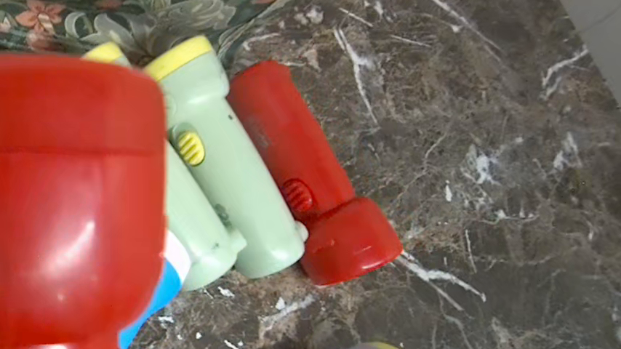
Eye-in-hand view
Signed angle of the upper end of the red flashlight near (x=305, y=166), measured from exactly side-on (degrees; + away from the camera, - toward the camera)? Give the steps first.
Ends: upper (x=248, y=68); lower (x=367, y=273)
Axis, lower to upper (right, down, forward): (-0.47, -0.88, 0.05)
Result: 4
